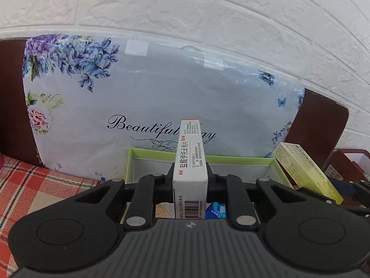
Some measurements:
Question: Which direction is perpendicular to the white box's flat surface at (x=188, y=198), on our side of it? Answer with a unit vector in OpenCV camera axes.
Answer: [-0.03, 0.44, -0.90]

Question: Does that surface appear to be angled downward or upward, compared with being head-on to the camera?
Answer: Downward

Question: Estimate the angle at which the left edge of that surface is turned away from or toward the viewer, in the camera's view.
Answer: 1 degree away from the viewer

